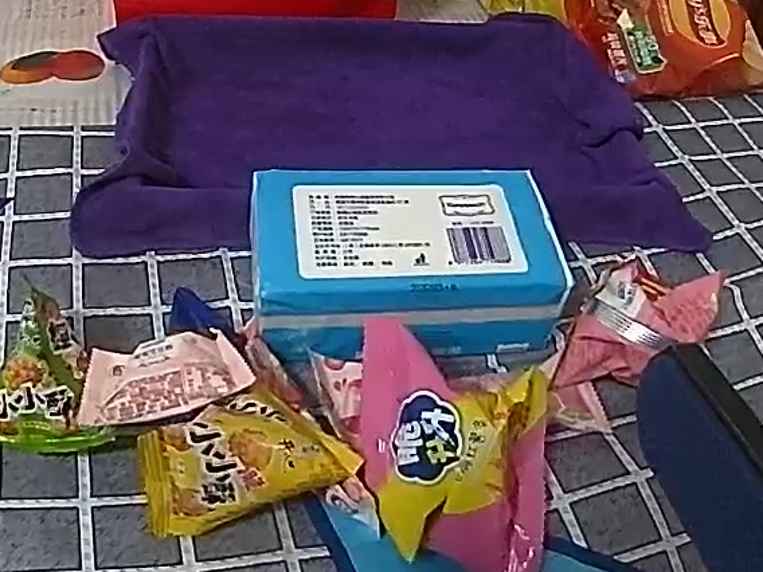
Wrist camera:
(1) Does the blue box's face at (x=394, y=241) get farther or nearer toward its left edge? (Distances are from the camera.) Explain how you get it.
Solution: Normal (right, down, forward): x=0.13, y=-0.63, z=-0.76
Result: nearer
